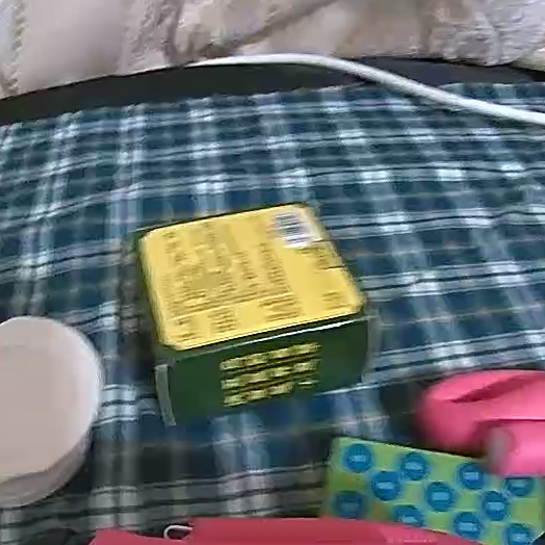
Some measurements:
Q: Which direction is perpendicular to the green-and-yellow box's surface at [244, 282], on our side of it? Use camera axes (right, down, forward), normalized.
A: [-0.01, -0.76, -0.65]
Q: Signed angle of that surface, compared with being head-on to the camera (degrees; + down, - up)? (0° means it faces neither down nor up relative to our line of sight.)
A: -49
